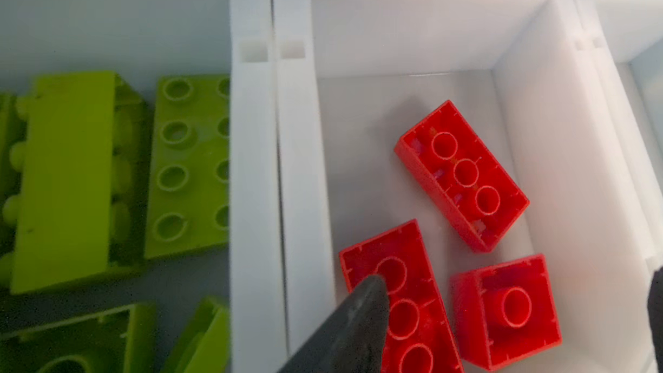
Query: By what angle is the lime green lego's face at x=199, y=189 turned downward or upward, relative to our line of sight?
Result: Upward by 9 degrees.
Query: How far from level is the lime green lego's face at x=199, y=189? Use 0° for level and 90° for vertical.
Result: 3 degrees.
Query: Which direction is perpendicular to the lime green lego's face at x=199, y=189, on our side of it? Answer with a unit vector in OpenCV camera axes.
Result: [-0.05, -0.13, -0.99]
